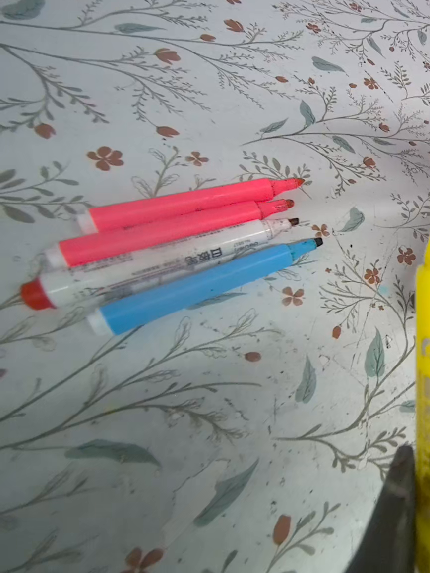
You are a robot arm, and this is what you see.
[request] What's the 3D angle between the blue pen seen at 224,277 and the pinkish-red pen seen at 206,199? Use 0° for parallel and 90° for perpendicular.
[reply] 3 degrees
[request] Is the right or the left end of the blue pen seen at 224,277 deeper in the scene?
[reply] right
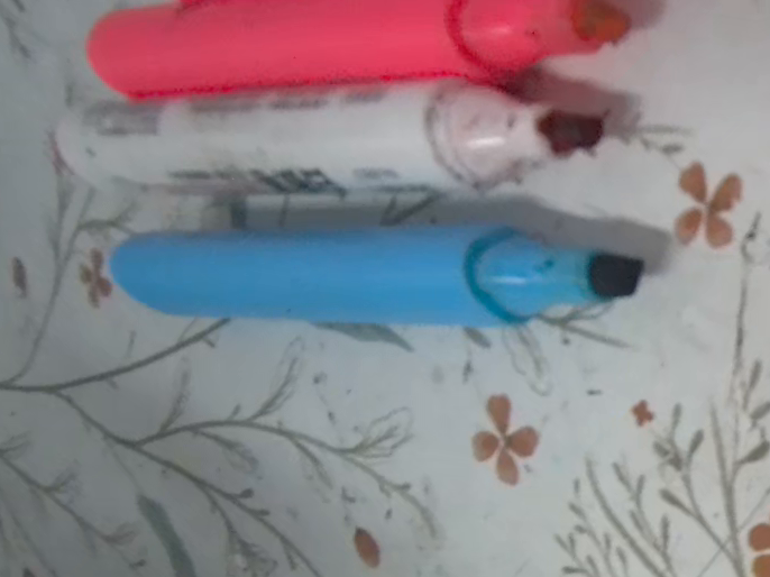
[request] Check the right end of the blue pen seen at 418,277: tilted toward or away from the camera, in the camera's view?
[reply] toward
